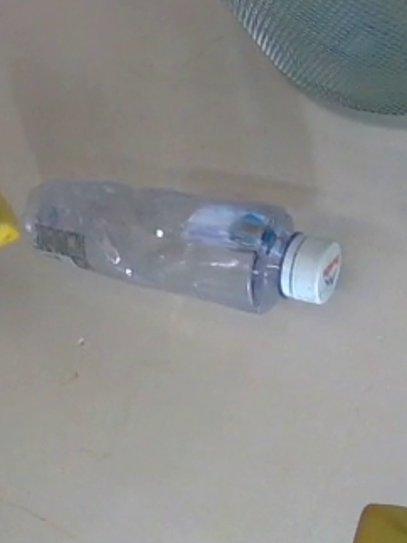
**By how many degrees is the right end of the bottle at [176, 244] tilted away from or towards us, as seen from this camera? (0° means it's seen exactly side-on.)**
23 degrees towards

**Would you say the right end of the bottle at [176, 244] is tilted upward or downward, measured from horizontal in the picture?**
down

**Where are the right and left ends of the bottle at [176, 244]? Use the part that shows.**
[338, 280] and [25, 210]

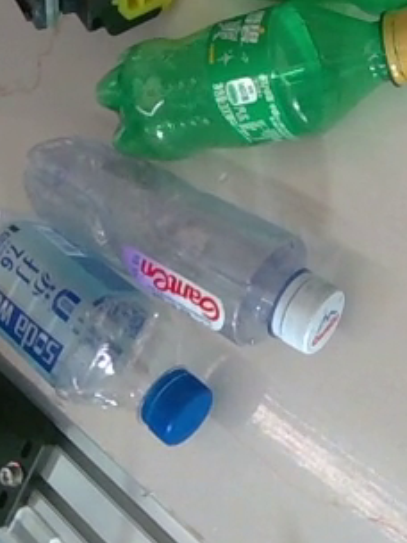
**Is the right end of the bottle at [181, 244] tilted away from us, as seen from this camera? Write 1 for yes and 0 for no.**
0

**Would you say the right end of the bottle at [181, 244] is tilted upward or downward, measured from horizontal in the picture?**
down

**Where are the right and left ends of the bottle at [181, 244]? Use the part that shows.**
[333, 331] and [28, 156]

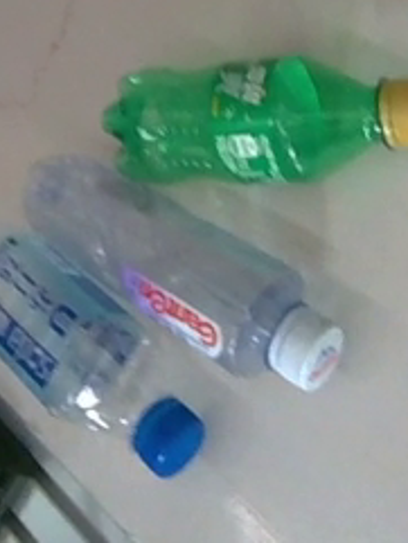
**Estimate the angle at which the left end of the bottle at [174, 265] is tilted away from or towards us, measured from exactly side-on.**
31 degrees away

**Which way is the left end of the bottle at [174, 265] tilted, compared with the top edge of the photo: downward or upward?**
up

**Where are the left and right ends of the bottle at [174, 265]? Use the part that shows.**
[28, 175] and [336, 365]

